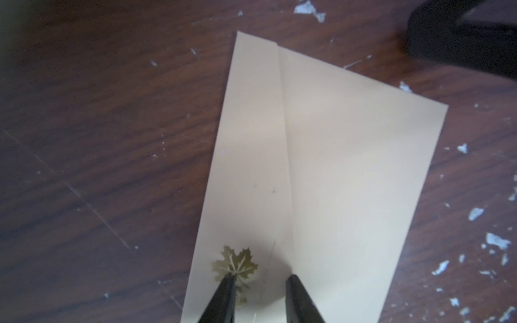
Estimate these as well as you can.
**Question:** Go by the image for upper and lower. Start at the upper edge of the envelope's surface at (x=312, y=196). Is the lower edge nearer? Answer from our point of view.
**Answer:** No.

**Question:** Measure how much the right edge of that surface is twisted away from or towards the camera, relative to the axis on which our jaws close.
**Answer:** 4 degrees away.

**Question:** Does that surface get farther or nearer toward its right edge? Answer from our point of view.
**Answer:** Farther.

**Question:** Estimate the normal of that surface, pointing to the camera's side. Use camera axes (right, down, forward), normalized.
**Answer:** x=0.08, y=0.09, z=-0.99

